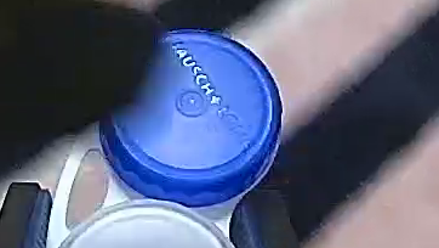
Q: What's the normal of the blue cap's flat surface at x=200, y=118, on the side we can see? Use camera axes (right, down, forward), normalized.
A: [0.18, -0.36, -0.92]
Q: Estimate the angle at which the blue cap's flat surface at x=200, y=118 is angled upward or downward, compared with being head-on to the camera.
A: 22° upward
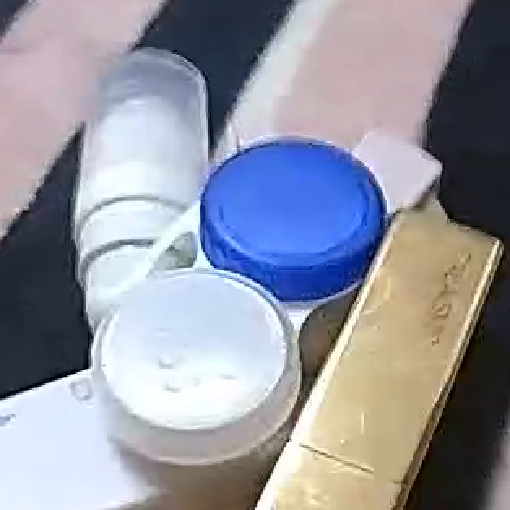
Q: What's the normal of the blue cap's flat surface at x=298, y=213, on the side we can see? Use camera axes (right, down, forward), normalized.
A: [-0.06, -0.63, -0.78]
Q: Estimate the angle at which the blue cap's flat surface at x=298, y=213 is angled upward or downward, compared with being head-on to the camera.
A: 41° upward
